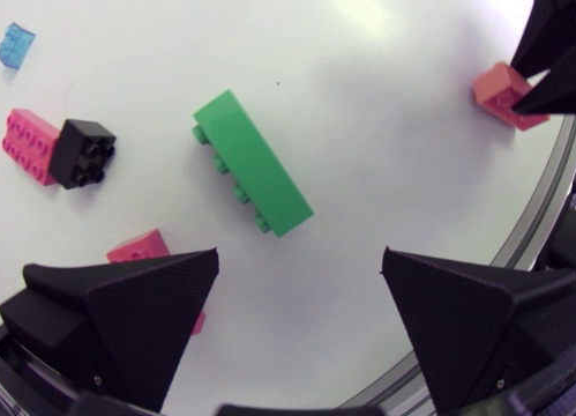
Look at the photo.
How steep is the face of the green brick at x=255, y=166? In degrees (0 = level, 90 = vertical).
1°
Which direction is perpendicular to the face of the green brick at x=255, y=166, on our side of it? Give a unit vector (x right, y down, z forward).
x=0.10, y=0.21, z=-0.97
